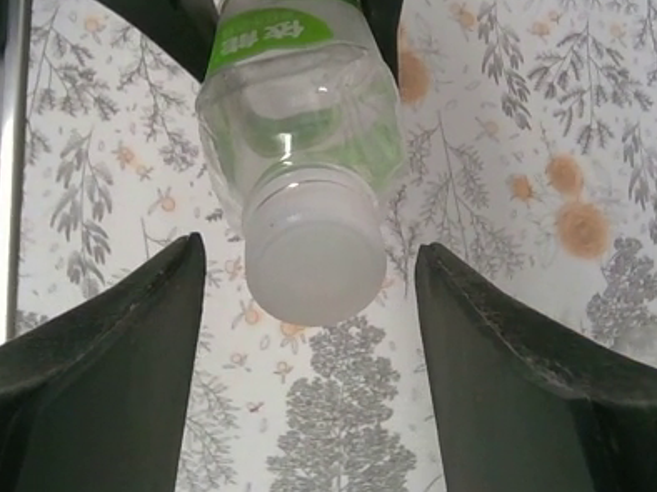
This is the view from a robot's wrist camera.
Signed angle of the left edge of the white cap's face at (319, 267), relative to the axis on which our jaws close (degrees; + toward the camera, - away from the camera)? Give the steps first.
Normal (right, down, forward): [0.05, 0.55, -0.84]
Line between the fingertips: [1.00, 0.00, 0.02]
Result: 2

